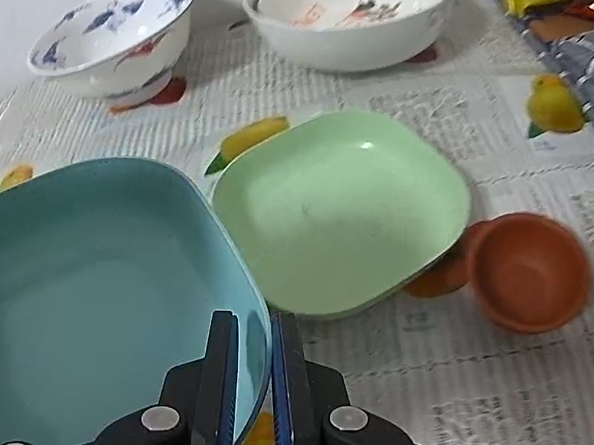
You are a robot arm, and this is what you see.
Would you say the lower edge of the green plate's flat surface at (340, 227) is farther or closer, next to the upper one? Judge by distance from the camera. closer
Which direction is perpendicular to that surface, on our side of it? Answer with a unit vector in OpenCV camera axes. (-0.17, -0.61, -0.78)
